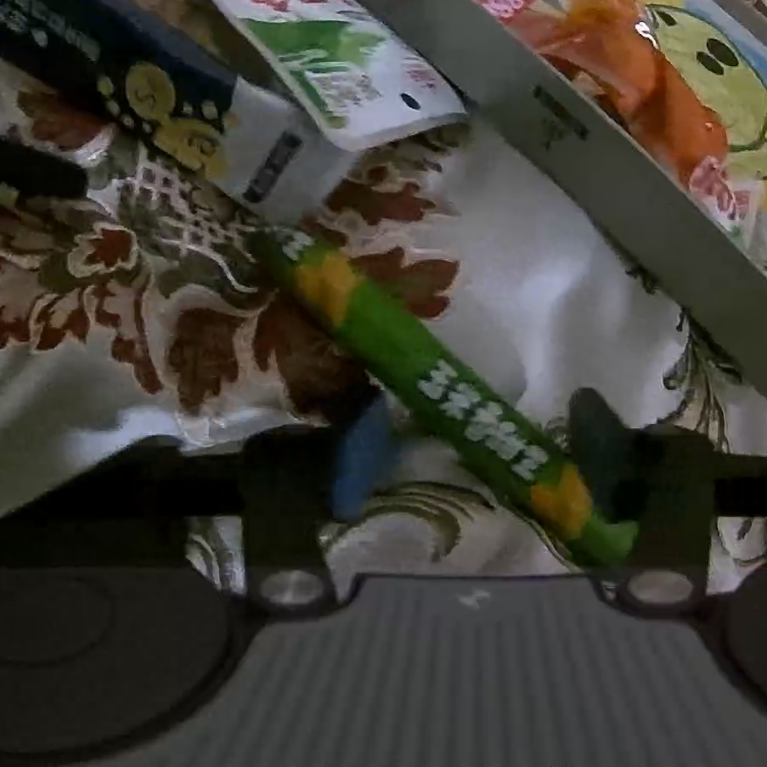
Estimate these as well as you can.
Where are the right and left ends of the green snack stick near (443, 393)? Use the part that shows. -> (626, 556) and (268, 221)
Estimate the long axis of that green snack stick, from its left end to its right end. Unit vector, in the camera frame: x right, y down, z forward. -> [0.71, 0.69, -0.10]
